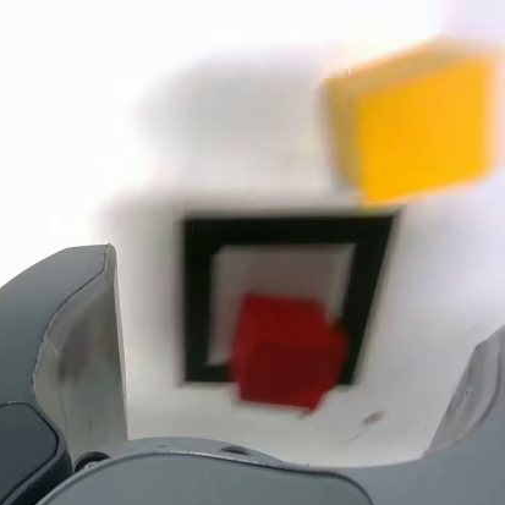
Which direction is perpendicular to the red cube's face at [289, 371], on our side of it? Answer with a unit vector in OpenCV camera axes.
(0.11, 0.44, -0.89)
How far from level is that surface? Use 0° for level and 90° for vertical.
2°.
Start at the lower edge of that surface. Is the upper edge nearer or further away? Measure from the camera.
Nearer.
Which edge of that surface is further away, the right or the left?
Right.
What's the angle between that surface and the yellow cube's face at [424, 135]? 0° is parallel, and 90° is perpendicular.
3°.
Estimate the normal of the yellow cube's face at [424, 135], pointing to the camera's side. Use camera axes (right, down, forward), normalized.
(0.10, 0.40, -0.91)
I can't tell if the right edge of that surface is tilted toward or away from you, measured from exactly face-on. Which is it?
Away.
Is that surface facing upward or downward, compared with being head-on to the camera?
Down.
